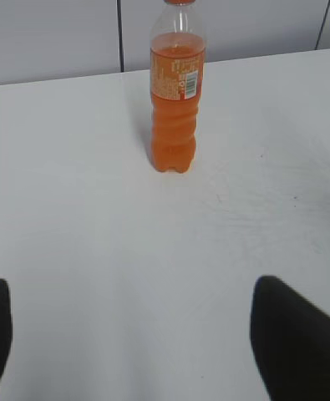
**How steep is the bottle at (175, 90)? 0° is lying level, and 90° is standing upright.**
84°

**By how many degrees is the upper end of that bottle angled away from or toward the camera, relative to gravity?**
6° away from the camera

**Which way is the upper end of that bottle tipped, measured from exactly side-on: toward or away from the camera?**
toward the camera

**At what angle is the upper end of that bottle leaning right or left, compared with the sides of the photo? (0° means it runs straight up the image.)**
2° right

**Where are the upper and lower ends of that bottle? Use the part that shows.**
(178, 0) and (173, 172)

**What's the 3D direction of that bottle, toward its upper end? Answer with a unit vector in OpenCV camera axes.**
(0.01, -0.77, -0.63)

